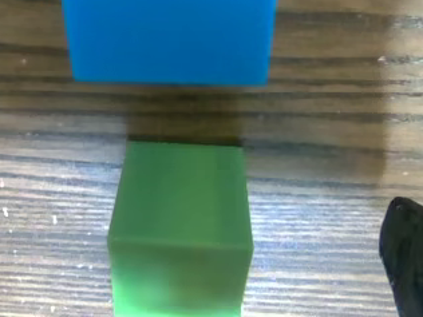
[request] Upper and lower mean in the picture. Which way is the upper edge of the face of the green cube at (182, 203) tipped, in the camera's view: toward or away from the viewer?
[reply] away
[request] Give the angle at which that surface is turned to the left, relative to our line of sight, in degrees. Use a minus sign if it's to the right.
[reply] -2
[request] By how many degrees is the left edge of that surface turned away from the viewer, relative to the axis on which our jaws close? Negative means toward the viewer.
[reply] 0
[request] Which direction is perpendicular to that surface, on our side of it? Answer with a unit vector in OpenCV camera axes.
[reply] [0.07, -0.72, -0.69]
